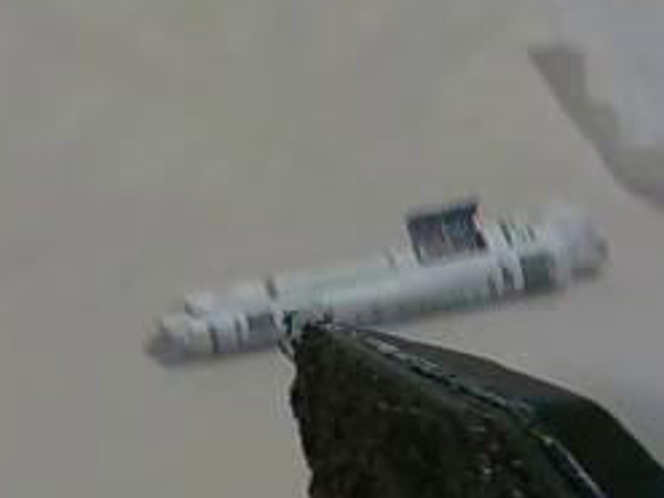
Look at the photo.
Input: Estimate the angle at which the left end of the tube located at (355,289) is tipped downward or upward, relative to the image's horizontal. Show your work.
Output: Ends: left (143,339); right (601,231)
Result: 13 degrees down.
